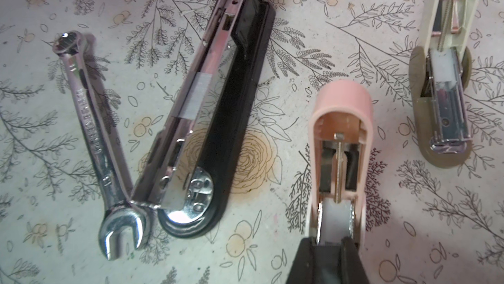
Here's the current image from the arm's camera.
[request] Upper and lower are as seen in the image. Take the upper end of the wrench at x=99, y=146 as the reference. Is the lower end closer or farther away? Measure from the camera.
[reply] closer
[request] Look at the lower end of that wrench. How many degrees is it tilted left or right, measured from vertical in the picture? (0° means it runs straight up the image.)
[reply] right by 18°
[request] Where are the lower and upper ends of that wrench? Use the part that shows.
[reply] x=133, y=251 and x=63, y=31
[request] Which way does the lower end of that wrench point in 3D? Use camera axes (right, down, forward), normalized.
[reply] (0.46, 0.80, -0.39)
